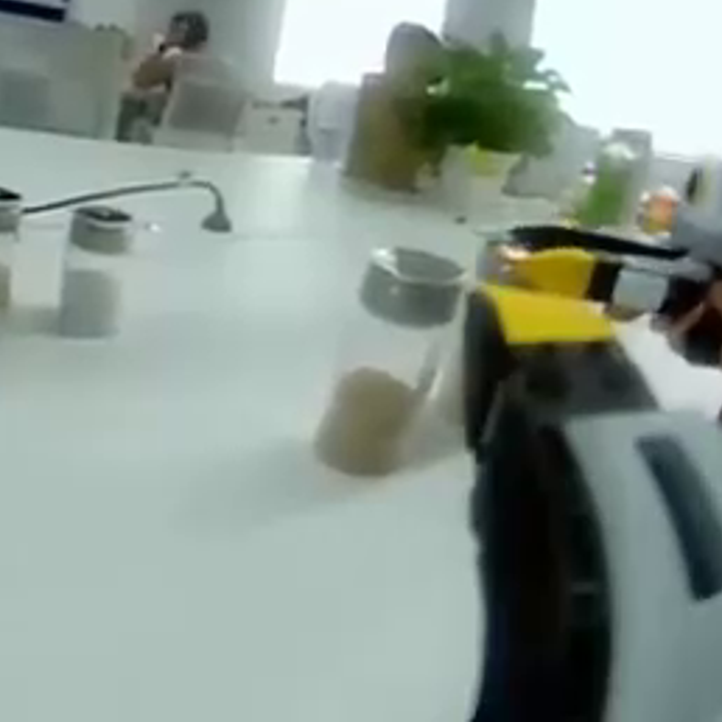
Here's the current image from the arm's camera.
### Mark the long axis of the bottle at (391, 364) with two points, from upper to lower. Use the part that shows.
(430, 253) and (344, 471)

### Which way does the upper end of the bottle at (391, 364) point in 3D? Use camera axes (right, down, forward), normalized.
[0.28, -0.85, -0.44]

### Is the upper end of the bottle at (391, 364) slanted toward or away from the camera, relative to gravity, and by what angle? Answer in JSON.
{"direction": "toward", "degrees": 1}

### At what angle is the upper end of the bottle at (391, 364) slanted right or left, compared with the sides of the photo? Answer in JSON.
{"direction": "right", "degrees": 21}

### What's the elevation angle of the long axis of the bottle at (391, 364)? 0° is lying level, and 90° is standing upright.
87°

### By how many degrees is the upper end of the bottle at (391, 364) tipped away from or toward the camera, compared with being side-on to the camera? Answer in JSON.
{"direction": "toward", "degrees": 27}

